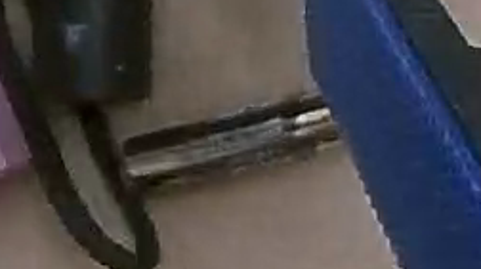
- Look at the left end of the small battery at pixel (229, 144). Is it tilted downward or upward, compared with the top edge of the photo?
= Down
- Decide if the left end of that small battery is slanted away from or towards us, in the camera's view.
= Away
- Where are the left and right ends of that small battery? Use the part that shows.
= (121, 168) and (335, 116)
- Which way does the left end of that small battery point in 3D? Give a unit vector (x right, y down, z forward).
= (-0.94, 0.22, 0.27)
